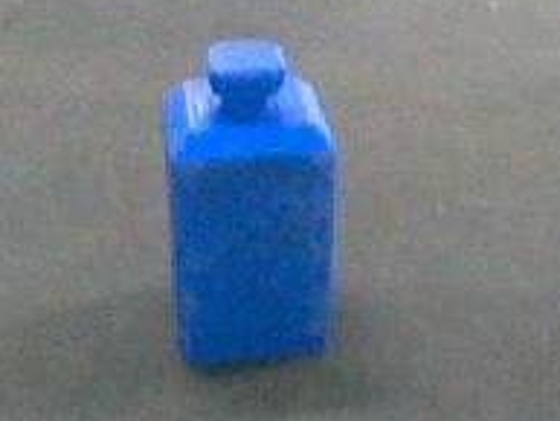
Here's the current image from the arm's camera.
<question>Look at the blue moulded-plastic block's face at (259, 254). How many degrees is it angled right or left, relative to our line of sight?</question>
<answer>right by 9 deg</answer>
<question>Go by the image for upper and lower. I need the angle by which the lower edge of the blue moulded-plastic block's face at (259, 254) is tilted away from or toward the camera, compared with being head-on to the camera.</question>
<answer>away by 31 deg</answer>
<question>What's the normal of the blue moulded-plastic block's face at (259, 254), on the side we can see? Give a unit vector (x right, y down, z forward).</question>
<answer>x=0.15, y=0.49, z=-0.86</answer>
